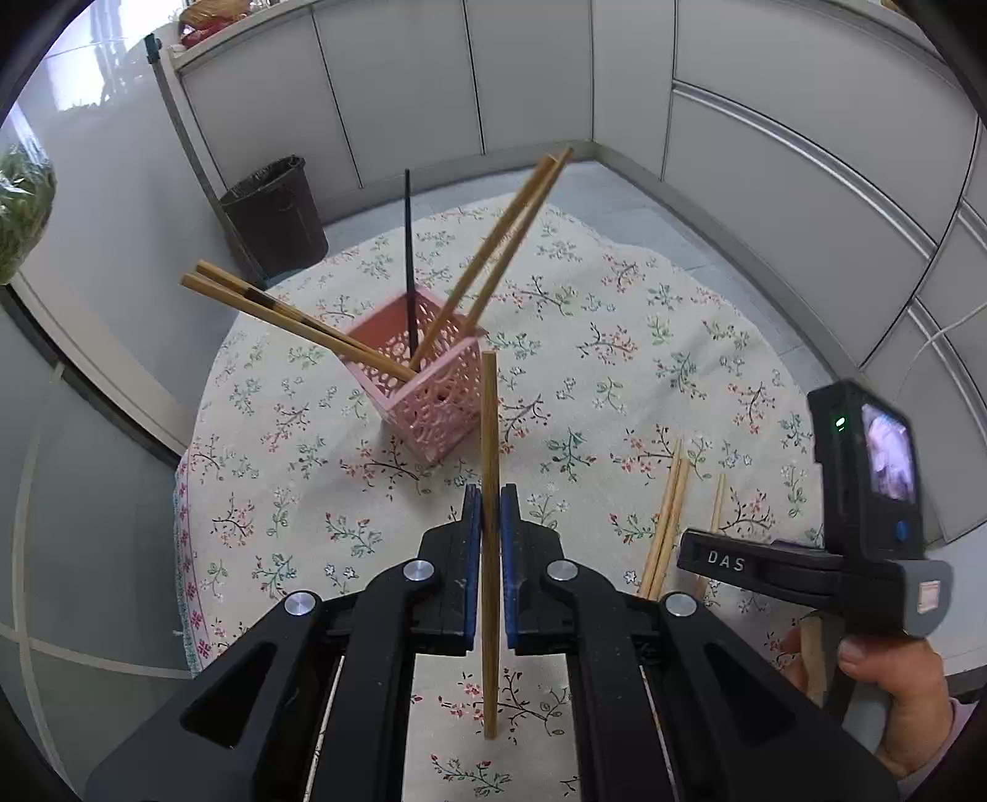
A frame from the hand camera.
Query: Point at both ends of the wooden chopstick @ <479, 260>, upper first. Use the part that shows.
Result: <552, 157> and <411, 368>
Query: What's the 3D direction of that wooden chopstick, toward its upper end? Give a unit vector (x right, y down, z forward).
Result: x=0.51, y=-0.55, z=-0.66
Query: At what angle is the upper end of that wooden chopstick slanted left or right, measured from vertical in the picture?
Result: Right by 34°
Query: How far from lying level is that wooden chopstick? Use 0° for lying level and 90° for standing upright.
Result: 53°
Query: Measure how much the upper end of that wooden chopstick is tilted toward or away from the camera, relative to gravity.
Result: Away from the camera by 1°
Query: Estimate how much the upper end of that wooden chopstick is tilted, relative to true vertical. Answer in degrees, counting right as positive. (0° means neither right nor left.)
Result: 37
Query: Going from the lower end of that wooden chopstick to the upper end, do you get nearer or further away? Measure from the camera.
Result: Nearer
